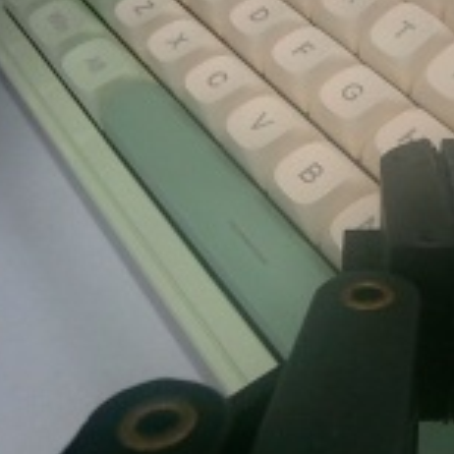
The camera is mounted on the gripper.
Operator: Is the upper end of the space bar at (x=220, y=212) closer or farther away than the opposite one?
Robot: farther away
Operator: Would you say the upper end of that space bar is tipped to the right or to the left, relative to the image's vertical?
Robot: left
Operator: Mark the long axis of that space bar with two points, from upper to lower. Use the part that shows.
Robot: (x=118, y=86) and (x=316, y=329)
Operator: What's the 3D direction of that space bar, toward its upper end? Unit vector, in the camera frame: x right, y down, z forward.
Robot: (-0.48, -0.61, 0.63)
